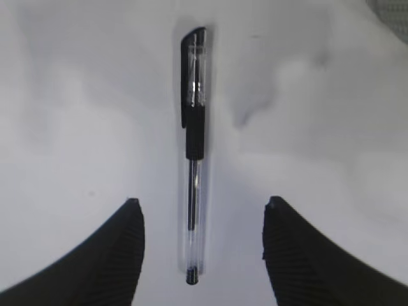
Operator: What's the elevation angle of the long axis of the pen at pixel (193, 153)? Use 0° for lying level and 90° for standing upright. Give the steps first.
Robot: Ends: lower (196, 284); upper (190, 27)
Axis, upper to lower (right, down, forward): x=0.01, y=0.92, z=0.39
Up: x=-0.04, y=0.33, z=-0.94
Result: 4°
